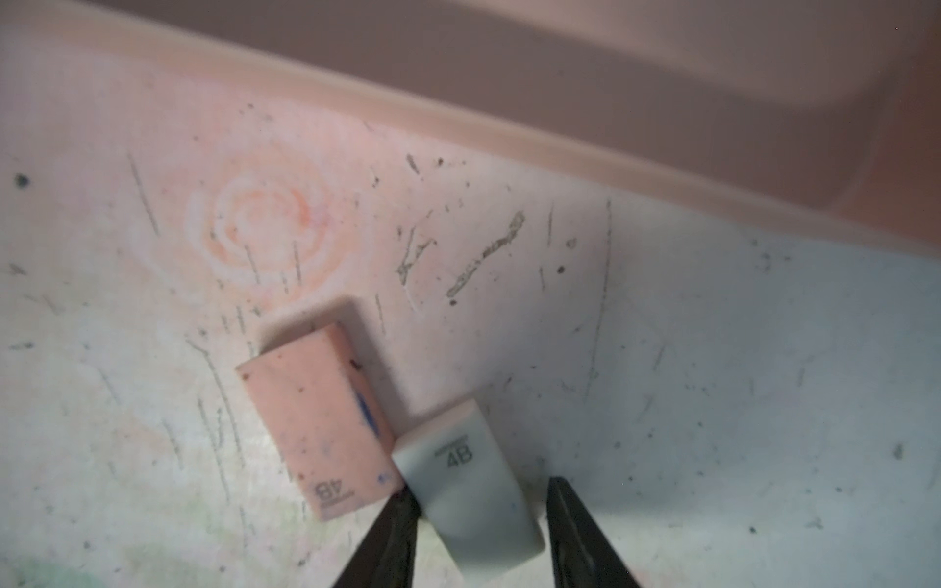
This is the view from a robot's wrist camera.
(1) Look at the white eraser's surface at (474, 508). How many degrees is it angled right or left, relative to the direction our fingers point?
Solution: Right by 3 deg.
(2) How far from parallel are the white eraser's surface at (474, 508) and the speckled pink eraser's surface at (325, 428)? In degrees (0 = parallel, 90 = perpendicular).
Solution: 0 deg.
